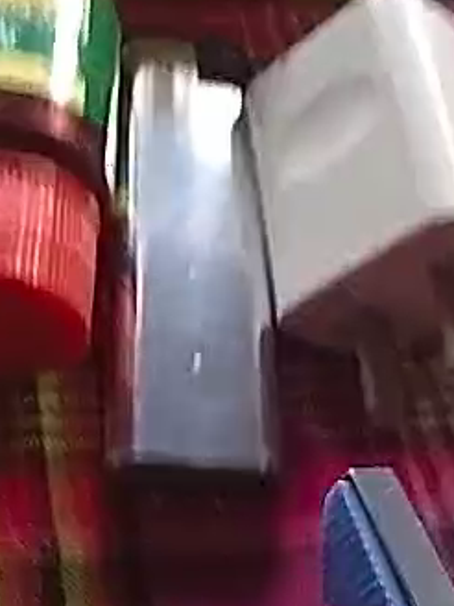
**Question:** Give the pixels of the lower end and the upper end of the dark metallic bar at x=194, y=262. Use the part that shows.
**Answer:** x=197, y=485 and x=188, y=39

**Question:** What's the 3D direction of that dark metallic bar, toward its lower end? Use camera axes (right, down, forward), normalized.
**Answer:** (0.03, 0.83, -0.55)

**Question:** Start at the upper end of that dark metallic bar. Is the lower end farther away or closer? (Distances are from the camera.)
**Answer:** Closer.

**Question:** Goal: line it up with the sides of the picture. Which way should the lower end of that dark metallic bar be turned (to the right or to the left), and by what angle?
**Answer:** Turn it left by 1 degree.

